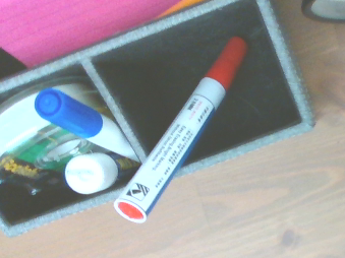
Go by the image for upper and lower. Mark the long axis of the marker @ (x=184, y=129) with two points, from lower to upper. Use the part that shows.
(x=125, y=218) and (x=243, y=40)
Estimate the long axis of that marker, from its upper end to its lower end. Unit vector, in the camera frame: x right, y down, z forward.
x=-0.46, y=0.69, z=-0.56
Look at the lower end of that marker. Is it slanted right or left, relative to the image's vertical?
Left
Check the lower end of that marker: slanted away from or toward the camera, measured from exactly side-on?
Toward the camera
